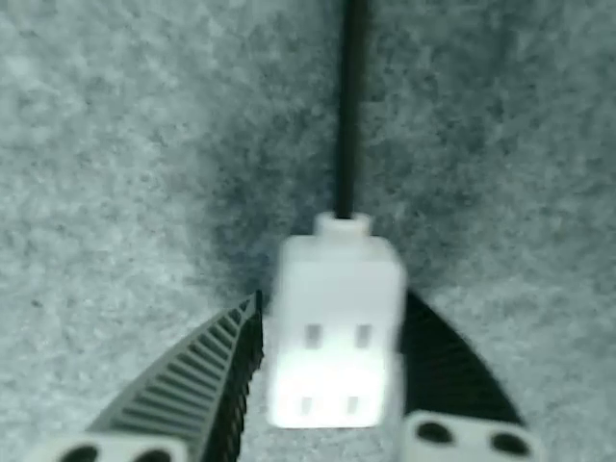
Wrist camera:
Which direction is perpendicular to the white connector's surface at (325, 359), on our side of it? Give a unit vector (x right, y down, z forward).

(0.05, 0.36, -0.93)

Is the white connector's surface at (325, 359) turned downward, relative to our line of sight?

Yes

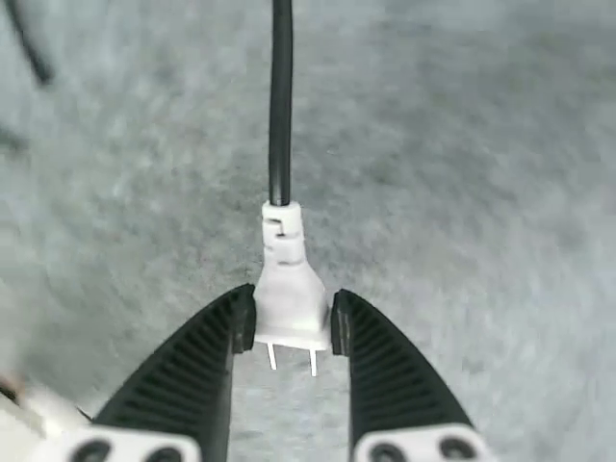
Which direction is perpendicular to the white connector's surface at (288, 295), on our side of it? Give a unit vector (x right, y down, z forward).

(-0.11, 0.45, -0.89)

